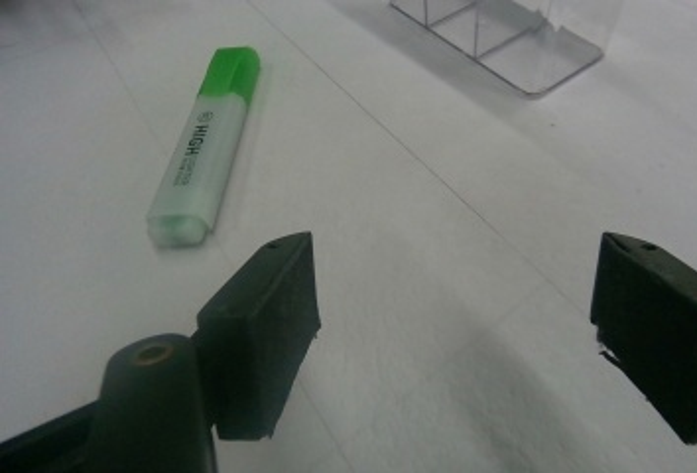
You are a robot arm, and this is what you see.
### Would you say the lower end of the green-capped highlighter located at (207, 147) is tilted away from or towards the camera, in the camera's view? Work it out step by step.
Ends: lower (171, 248); upper (245, 45)
Axis, upper to lower (right, down, forward): x=-0.08, y=0.84, z=-0.53
Result: towards

